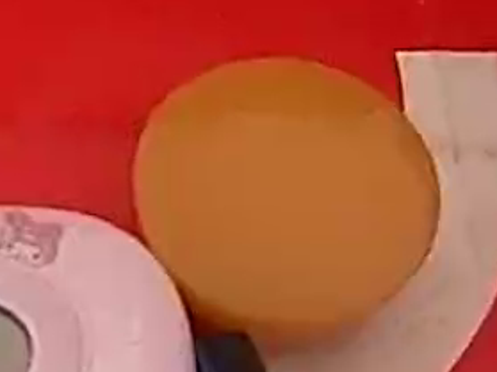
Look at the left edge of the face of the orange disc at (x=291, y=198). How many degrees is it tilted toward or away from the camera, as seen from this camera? toward by 10 degrees
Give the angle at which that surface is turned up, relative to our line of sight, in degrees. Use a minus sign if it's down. 30
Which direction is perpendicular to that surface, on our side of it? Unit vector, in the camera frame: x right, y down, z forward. x=0.12, y=-0.50, z=-0.86
